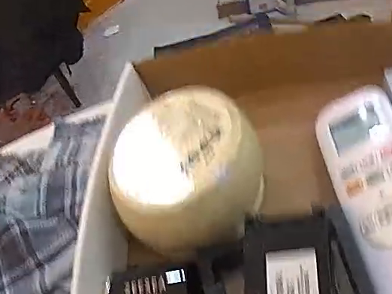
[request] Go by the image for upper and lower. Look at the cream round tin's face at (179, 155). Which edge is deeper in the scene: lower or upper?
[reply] Upper.
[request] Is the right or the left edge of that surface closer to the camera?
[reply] Right.
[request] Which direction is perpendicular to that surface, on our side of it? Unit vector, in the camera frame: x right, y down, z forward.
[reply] x=-0.31, y=-0.60, z=-0.74
